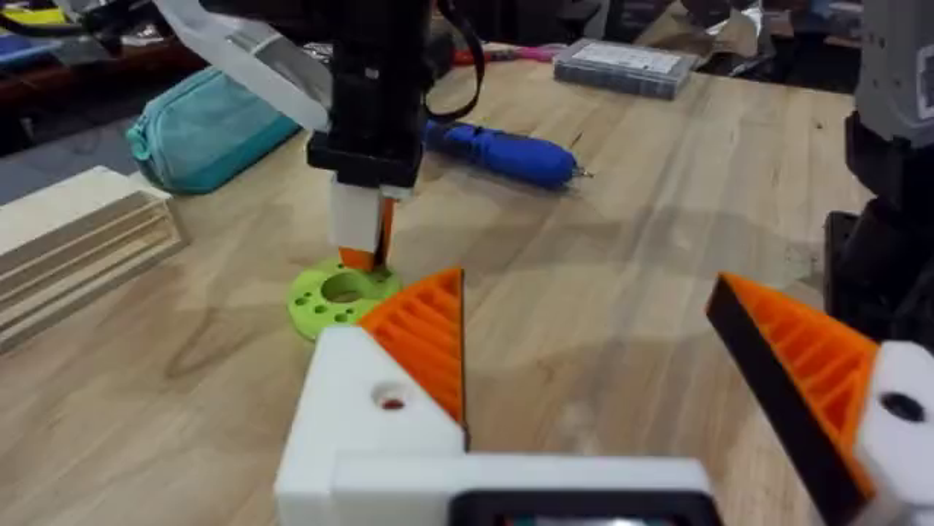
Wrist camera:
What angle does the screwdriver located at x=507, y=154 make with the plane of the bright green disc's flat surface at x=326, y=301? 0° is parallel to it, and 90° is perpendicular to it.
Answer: 1°
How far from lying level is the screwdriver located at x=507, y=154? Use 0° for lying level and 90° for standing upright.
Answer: 1°
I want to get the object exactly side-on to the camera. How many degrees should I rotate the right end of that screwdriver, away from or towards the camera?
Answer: turn it 27° away from the camera
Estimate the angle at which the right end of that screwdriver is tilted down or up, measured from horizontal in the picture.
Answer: 15° down
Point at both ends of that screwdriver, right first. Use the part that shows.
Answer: x=591, y=177 and x=424, y=131
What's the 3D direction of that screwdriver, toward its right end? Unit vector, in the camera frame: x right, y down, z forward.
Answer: (0.83, 0.33, -0.46)
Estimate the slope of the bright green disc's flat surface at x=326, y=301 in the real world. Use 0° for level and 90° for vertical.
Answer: 1°
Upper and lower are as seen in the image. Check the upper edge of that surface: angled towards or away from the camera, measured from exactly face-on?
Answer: away
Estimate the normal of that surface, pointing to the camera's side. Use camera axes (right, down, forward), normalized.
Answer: (-0.01, -0.80, -0.61)
